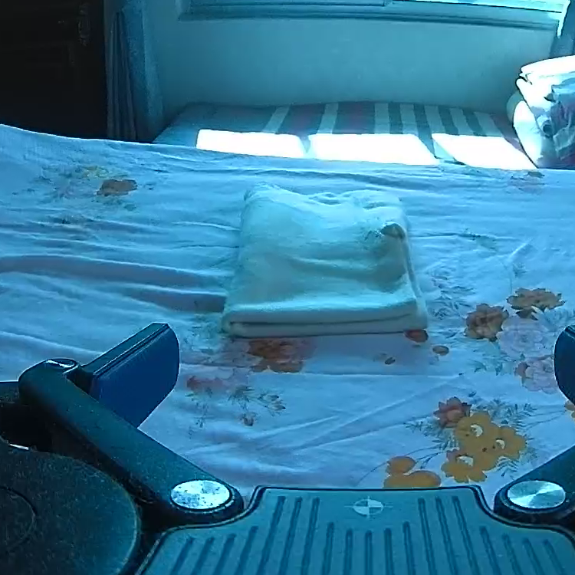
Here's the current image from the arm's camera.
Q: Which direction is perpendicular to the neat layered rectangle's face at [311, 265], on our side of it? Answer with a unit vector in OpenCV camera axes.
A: x=0.01, y=-0.74, z=-0.67
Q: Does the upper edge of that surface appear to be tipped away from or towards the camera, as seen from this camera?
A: away
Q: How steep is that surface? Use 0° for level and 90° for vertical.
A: 10°
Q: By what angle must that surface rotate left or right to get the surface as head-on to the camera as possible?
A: turn it left by 4°
